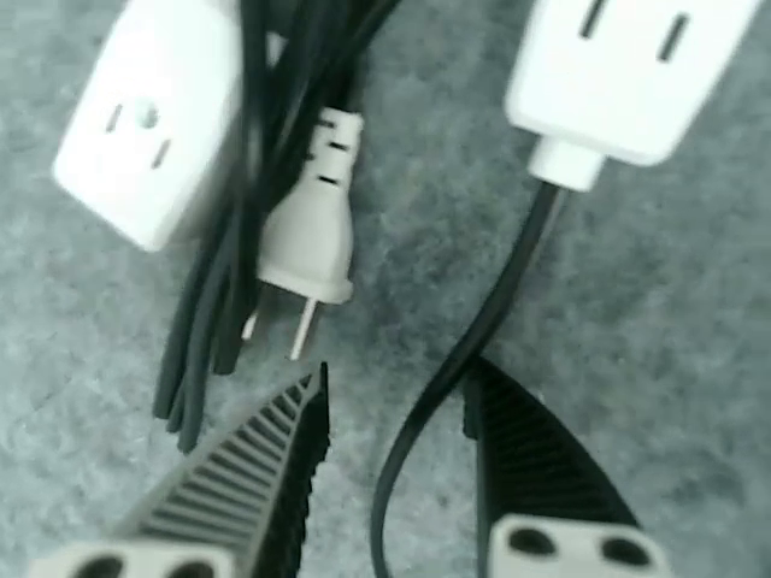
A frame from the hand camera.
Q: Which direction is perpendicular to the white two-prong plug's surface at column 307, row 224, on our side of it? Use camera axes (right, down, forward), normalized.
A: [-0.14, 0.14, -0.98]
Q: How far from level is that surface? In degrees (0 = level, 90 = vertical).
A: 10°
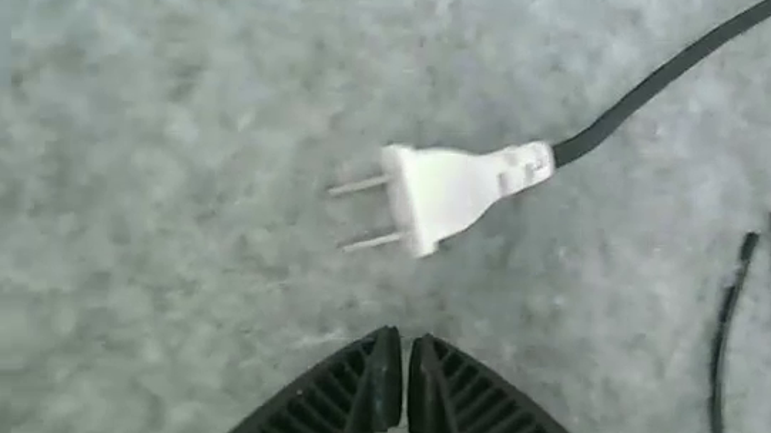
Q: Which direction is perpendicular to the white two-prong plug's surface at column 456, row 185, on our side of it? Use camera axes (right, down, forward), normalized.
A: [0.43, -0.01, -0.90]
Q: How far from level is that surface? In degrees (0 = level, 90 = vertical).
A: 4°
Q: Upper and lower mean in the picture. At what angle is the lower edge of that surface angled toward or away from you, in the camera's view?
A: 3° toward
